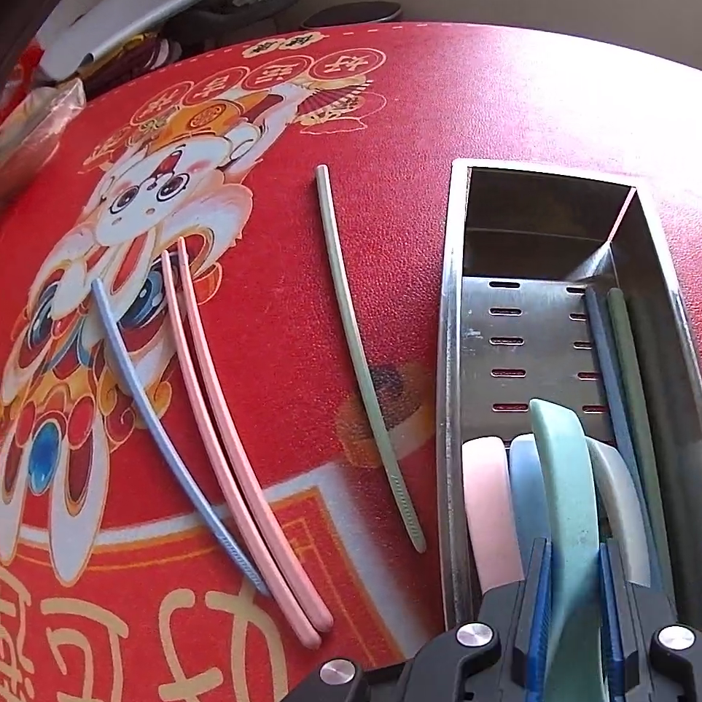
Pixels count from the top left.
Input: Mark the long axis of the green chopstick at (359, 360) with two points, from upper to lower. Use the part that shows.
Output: (320, 164) and (423, 552)
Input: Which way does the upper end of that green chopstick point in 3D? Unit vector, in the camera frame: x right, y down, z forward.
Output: x=-0.23, y=-0.81, z=0.54
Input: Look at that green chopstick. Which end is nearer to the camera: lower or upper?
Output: the lower end
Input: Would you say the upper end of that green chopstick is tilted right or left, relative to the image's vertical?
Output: left
